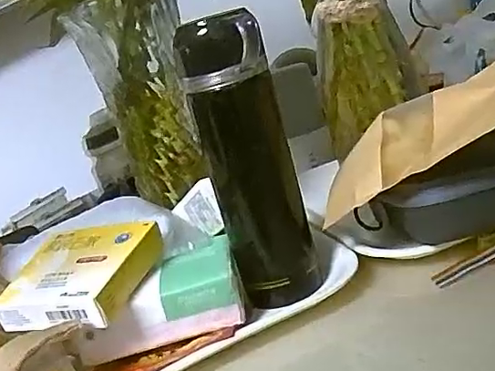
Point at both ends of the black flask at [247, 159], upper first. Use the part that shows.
[211, 14] and [288, 306]
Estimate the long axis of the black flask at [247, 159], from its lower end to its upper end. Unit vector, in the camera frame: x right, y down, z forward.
x=-0.27, y=-0.92, z=-0.29
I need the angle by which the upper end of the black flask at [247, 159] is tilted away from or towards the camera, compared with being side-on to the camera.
15° towards
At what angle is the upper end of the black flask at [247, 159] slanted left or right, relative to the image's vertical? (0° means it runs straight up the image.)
15° left
